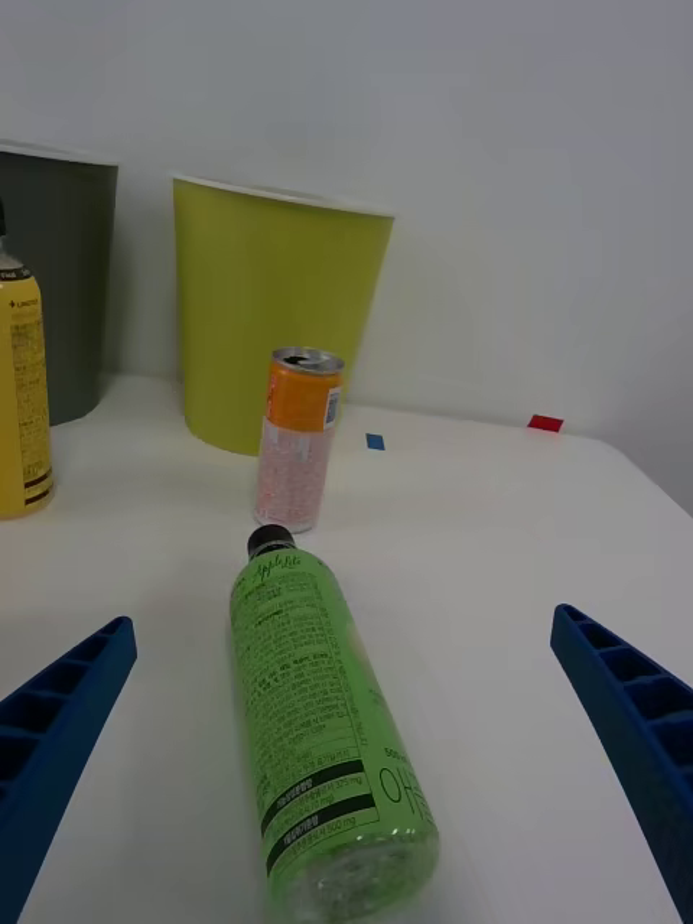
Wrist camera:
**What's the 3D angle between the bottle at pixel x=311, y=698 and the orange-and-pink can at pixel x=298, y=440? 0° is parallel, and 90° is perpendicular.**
89°

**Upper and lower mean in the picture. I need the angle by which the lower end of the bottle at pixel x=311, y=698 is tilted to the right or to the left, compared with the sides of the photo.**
right by 14°

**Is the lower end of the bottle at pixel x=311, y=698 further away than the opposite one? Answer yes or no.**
no

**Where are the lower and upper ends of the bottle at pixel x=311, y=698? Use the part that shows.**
x=363, y=916 and x=269, y=525

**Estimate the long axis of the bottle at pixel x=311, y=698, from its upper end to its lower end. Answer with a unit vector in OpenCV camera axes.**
[0.25, 0.50, -0.83]

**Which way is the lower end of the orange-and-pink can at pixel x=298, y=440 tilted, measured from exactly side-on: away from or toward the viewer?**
away

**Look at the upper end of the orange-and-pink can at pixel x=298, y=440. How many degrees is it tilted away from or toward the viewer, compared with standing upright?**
0°

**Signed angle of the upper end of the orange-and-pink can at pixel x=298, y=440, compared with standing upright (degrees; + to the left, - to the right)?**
0

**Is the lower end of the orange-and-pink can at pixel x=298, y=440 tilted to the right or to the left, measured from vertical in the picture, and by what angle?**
left by 8°

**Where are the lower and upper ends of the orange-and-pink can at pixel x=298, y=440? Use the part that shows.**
x=284, y=530 and x=311, y=349

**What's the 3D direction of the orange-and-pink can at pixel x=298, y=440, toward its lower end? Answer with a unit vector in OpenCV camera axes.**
[-0.17, 0.87, 0.45]

